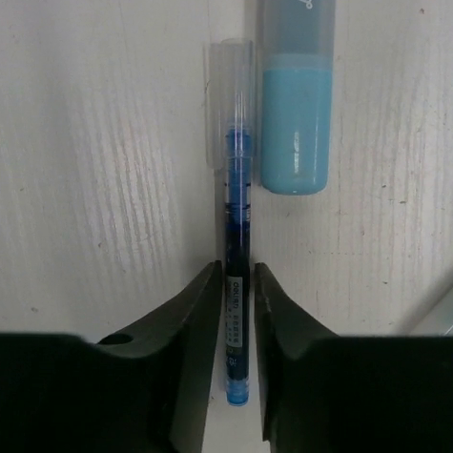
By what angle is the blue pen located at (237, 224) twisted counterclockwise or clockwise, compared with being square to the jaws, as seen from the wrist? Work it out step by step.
Ends: upper (238, 40); lower (236, 405)
Axis, lower to upper (right, down, forward): [0.00, -0.99, -0.16]
Fingers: [0.05, -0.77, 0.64]
Result: 0°
